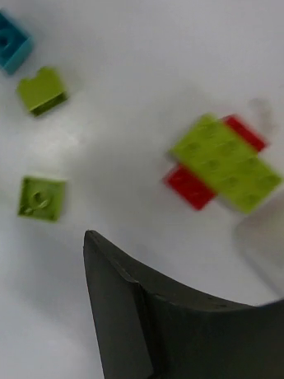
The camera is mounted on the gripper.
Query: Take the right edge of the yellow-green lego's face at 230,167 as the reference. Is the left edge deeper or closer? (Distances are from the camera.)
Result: Closer.
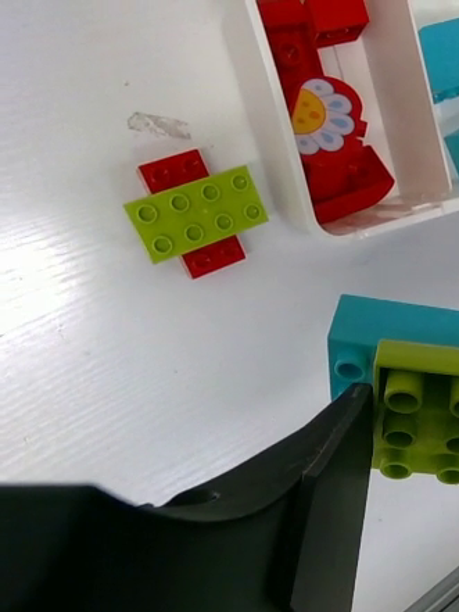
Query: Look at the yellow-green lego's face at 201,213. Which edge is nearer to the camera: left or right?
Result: The left edge.
